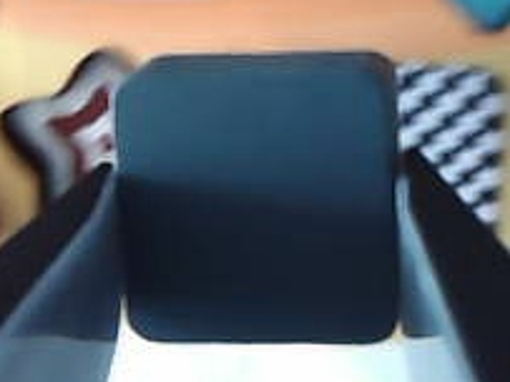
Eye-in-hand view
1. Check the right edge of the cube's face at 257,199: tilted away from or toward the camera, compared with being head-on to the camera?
toward
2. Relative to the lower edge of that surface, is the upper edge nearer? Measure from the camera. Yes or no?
yes
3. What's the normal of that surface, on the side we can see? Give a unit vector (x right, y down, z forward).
[-0.16, 0.22, -0.96]
